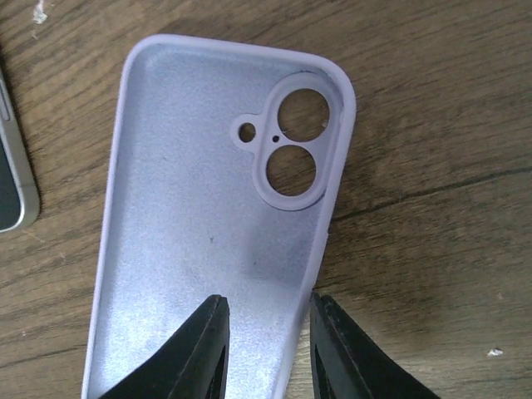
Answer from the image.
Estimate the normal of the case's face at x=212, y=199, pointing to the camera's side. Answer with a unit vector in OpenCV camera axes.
[-0.24, 0.11, -0.96]
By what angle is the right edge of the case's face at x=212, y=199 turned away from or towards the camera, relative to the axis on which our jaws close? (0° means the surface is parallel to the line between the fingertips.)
Towards by 14 degrees
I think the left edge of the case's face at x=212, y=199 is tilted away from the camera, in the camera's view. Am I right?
Yes
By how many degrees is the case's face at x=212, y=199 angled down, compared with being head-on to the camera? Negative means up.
7
